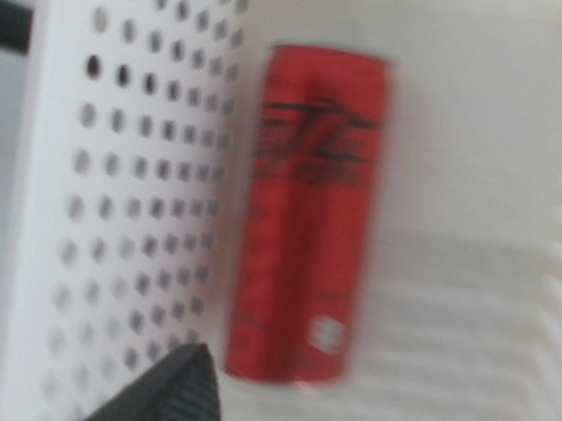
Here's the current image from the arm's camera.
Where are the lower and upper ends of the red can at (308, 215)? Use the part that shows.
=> (279, 385) and (335, 48)
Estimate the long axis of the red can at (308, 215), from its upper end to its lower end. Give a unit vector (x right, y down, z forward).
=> (-0.16, 0.99, 0.04)
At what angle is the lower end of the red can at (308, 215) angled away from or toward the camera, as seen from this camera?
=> 2° away.
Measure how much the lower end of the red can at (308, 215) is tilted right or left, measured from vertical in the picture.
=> 9° left.
